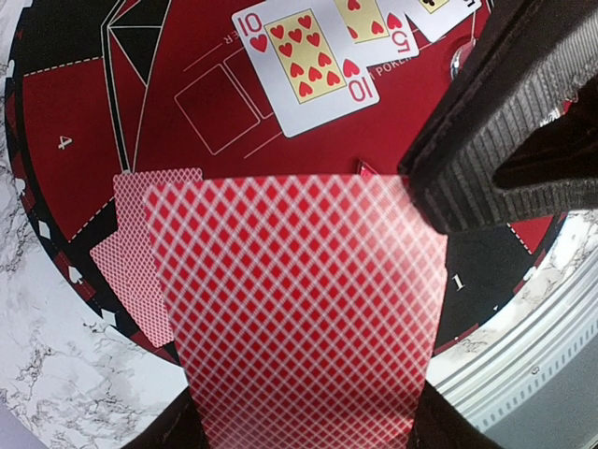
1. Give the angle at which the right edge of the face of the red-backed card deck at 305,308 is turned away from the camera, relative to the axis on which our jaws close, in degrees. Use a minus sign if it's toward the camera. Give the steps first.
Normal (right, down, forward): x=0.00, y=0.25, z=-0.97
Line between the fingertips: x=1.00, y=-0.02, z=-0.03
Result: 1
